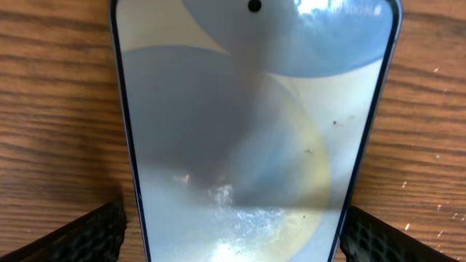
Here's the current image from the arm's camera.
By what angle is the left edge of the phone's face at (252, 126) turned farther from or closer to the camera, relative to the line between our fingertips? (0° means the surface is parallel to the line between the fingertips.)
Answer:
Farther by 1°
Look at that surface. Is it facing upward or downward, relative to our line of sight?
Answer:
Down
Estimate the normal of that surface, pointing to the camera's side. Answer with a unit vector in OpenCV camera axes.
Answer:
(-0.03, 0.39, -0.92)
